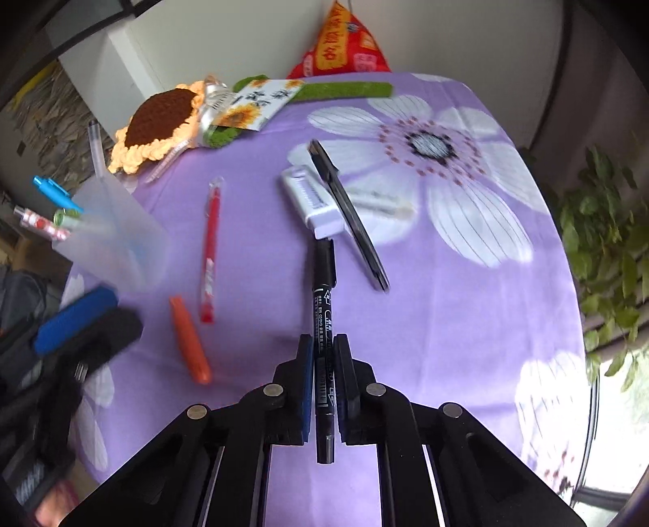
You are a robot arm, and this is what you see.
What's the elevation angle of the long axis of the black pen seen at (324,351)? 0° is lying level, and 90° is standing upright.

2 degrees.

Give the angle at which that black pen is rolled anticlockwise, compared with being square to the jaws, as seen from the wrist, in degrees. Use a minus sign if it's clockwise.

2

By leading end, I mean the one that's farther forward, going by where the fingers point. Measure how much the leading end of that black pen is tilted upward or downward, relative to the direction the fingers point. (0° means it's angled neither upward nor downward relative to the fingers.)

Up by 48 degrees.

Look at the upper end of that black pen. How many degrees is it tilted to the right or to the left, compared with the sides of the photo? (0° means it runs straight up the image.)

Left by 1 degree.

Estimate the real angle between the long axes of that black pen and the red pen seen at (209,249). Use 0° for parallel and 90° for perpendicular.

9 degrees.

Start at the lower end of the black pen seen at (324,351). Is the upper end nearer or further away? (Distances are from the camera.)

Further away.

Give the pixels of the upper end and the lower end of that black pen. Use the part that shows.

(321,238) and (326,463)

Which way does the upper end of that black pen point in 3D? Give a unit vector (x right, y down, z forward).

[-0.03, -0.87, 0.50]

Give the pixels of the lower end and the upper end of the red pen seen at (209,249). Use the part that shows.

(208,323) and (218,177)

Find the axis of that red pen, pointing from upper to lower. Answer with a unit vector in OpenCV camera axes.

[0.18, 0.87, -0.47]

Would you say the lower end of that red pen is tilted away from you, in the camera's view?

No.

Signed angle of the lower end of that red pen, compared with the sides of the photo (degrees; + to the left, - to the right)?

4

